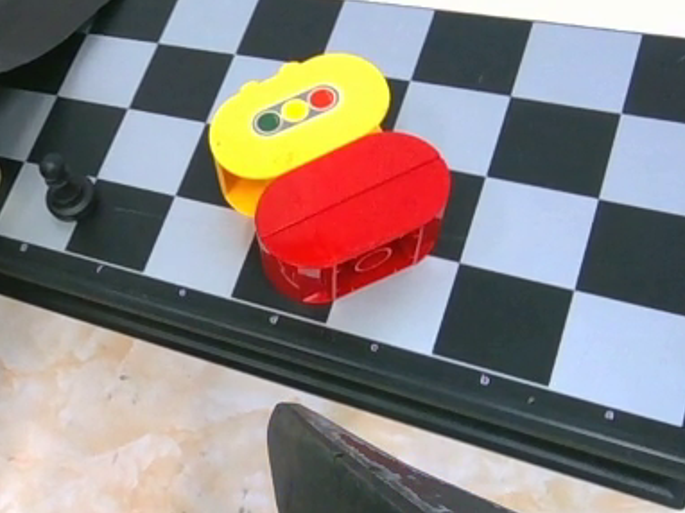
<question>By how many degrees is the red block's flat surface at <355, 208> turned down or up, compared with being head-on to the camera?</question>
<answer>Up by 24 deg.</answer>
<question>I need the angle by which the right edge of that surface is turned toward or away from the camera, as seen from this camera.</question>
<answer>Away from the camera by 3 deg.</answer>
